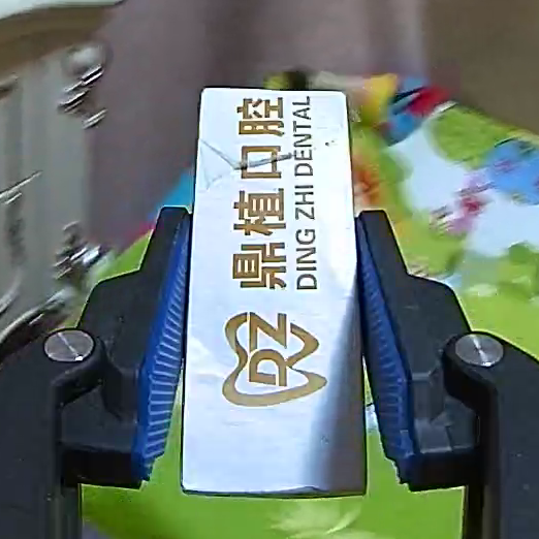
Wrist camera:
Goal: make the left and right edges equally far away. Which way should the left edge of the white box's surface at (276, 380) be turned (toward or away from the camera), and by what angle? turn it away from the camera by 1 degree
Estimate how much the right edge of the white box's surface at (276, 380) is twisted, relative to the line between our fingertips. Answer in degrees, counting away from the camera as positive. 0
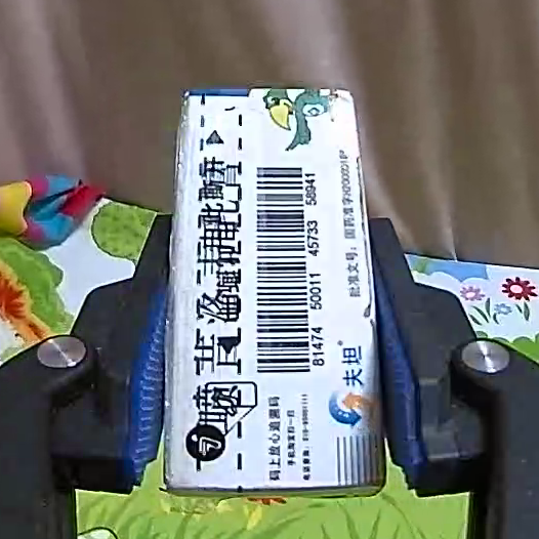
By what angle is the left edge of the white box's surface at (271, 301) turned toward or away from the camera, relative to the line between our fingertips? 0 degrees
